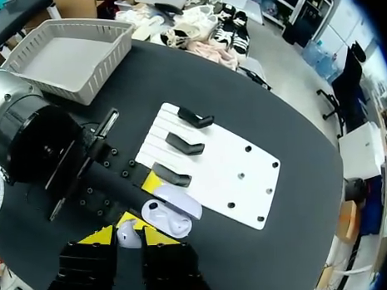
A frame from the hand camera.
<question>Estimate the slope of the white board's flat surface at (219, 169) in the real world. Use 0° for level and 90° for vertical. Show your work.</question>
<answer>Normal (right, down, forward): [0.23, -0.31, -0.92]
Up: [0.24, -0.32, -0.92]
Result: 1°</answer>
